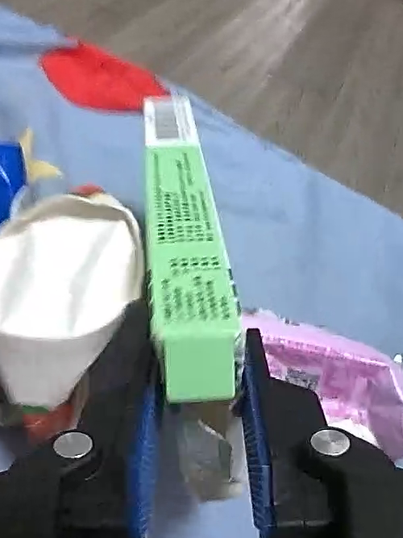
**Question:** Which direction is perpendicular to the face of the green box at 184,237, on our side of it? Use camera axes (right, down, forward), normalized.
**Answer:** (-0.03, -0.76, -0.65)

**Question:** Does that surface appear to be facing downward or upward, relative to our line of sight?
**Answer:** Upward

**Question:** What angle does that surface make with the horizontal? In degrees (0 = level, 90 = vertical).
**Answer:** 22°

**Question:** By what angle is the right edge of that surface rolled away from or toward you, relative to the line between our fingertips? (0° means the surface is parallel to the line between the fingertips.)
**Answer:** Toward me by 2°

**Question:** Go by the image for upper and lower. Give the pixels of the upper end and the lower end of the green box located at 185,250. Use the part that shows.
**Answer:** 165,97 and 206,403

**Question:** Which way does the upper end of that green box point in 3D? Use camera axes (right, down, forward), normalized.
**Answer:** (-0.11, -0.66, 0.74)

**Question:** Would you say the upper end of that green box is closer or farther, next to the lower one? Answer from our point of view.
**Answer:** Farther

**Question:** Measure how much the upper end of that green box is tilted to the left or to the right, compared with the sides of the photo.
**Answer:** To the left by 8°

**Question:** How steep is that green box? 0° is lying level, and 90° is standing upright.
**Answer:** 17°

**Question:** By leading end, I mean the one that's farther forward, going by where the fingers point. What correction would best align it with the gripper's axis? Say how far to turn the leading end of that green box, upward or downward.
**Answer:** Turn it downward by 22°

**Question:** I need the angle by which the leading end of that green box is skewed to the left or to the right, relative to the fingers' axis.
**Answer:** To the left by 7°

